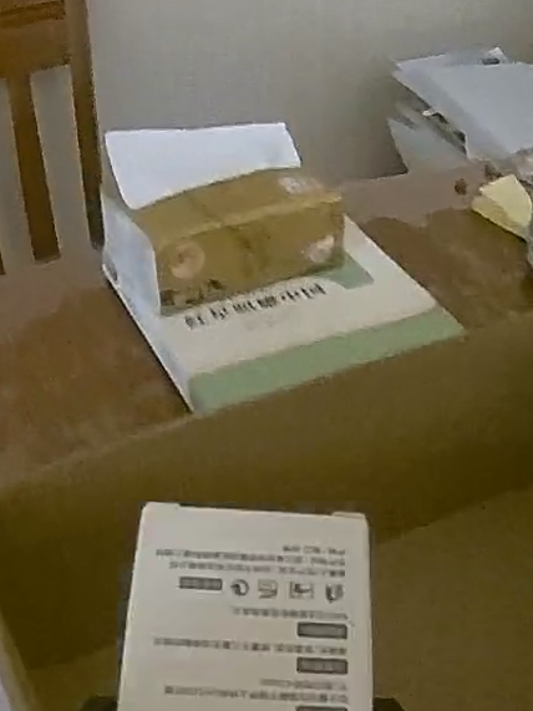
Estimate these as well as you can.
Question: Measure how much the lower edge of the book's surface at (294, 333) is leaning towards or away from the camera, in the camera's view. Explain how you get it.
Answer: Normal (right, down, forward): [-0.05, -0.79, -0.62]
Result: towards by 53°

